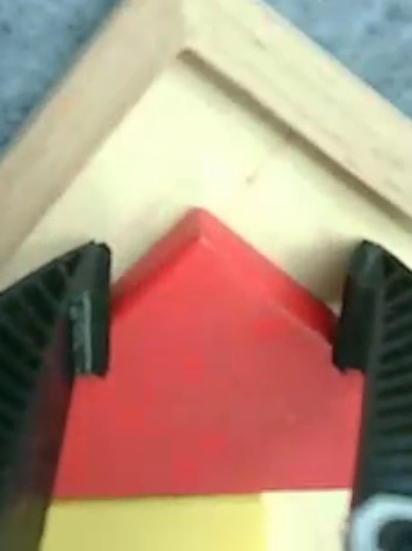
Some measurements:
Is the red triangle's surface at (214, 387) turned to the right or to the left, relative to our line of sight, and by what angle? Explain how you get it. Normal (right, down, forward): x=0.01, y=0.64, z=-0.77
Result: 1° to the right
